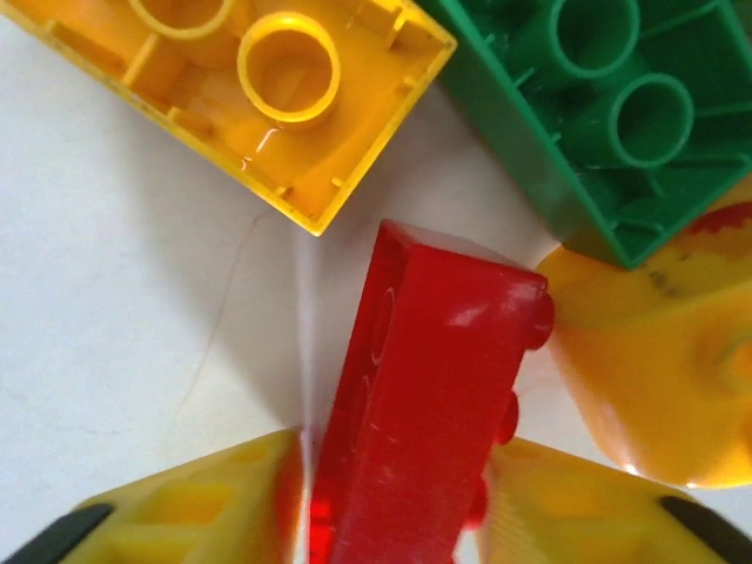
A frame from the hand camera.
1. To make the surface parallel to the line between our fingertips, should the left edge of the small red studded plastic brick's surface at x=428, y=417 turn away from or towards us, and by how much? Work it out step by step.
Normal (right, down, forward): x=0.03, y=0.22, z=-0.98
Line between the fingertips: x=1.00, y=-0.02, z=-0.02
Result: turn it 3° away from us
